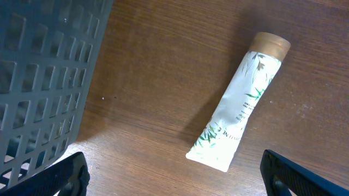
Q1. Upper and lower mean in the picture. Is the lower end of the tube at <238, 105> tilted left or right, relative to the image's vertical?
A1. left

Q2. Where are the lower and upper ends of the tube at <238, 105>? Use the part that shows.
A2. <204, 169> and <275, 35>

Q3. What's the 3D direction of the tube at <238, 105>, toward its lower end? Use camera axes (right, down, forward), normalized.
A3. (-0.40, 0.89, 0.20)

